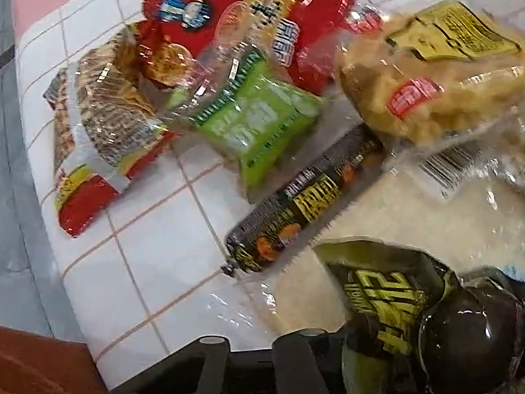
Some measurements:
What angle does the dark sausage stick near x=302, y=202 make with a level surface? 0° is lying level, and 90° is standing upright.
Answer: 2 degrees.
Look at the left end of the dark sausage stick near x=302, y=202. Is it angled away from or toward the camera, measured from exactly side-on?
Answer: Toward.
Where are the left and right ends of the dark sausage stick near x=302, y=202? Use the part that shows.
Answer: x=229, y=268 and x=378, y=139
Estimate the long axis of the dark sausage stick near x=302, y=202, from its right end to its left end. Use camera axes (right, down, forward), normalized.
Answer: x=-0.77, y=0.64, z=-0.08
